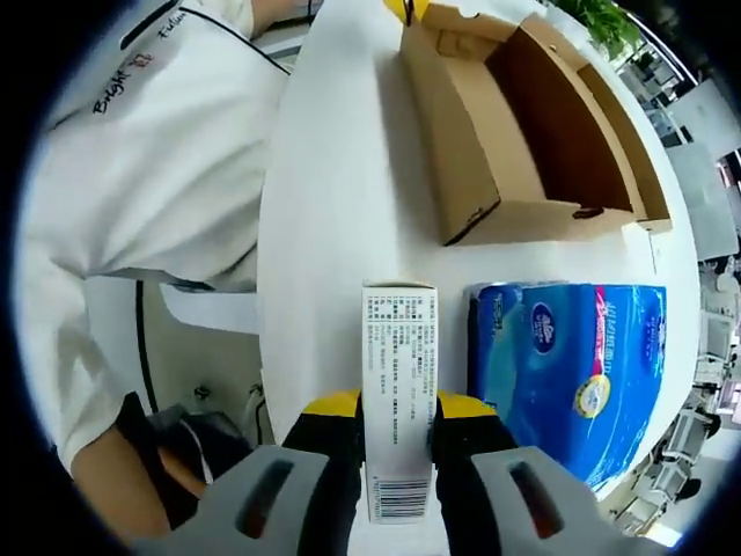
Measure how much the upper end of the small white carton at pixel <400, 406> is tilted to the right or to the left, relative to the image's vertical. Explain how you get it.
Ends: upper <402, 283>; lower <394, 524>
Result: right by 2°
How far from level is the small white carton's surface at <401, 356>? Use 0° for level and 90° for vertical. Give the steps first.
Normal (right, down, forward): (-0.07, -0.15, -0.99)
Up: (0.01, -0.11, -0.99)
Result: 5°
